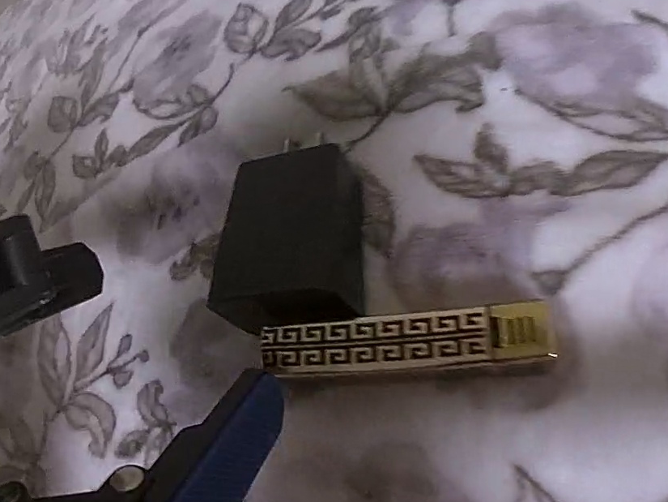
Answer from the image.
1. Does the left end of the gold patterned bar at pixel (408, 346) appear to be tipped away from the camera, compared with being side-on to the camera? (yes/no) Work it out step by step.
Ends: left (261, 353); right (554, 331)
Axis, right to left (right, down, forward): [-0.94, 0.10, 0.34]
Result: Yes.
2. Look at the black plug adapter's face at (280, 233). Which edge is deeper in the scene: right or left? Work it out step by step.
Normal (right, down, forward): [-0.38, -0.48, -0.79]
Result: Left.
